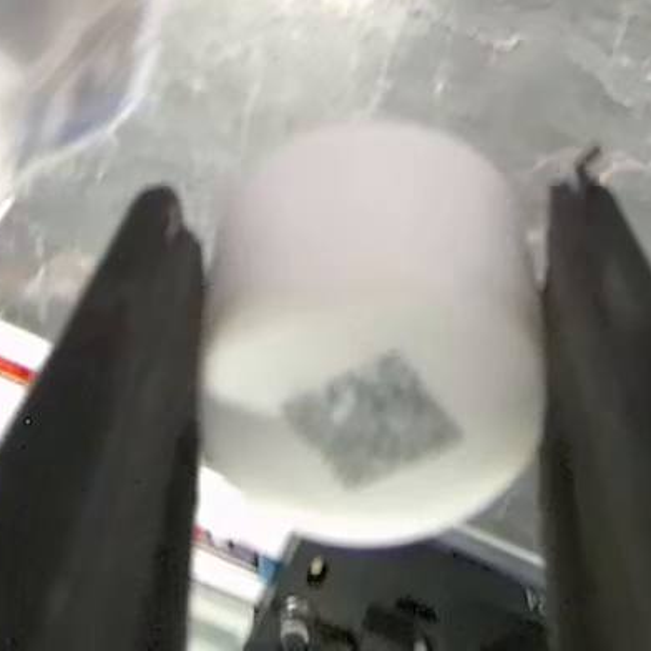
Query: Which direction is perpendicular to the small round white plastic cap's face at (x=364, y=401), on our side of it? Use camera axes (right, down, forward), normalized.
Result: (-0.07, 0.75, -0.66)
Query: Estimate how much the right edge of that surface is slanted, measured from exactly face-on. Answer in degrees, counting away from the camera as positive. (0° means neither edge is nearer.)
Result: -4
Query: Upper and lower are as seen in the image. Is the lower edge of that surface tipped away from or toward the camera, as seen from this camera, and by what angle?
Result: Away by 52°.
